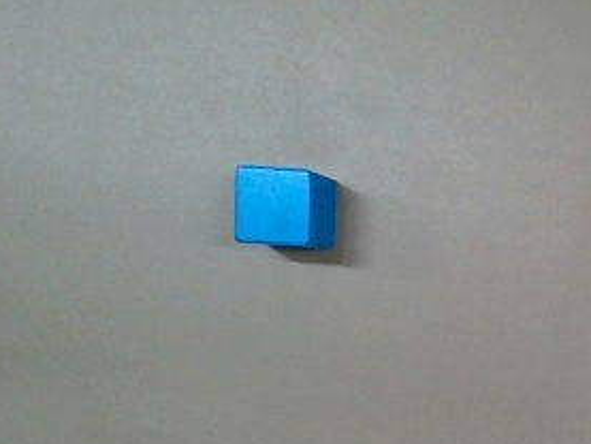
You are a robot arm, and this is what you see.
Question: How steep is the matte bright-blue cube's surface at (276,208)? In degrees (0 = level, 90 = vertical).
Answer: 2°.

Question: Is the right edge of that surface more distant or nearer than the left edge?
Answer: Nearer.

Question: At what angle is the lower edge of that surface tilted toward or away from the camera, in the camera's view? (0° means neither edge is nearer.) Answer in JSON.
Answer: {"direction": "toward", "degrees": 3}

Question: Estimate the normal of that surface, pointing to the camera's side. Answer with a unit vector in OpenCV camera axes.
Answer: x=-0.33, y=-0.04, z=-0.94

